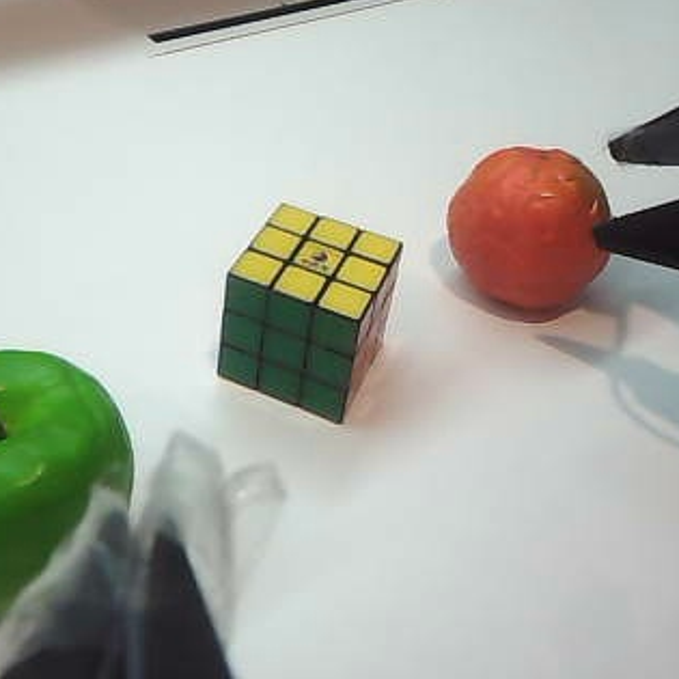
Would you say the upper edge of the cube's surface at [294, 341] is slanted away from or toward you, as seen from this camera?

toward

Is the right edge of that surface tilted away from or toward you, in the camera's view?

toward

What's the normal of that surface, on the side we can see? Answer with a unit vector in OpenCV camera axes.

(-0.35, 0.60, -0.72)

